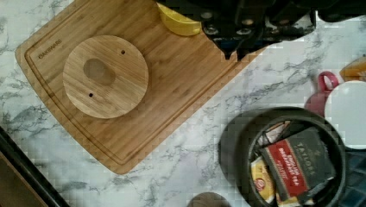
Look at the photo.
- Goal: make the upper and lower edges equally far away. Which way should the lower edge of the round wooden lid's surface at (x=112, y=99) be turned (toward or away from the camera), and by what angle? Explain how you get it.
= Normal (right, down, forward): (0.04, -0.07, -1.00)
Result: Turn it 5° away from the camera.
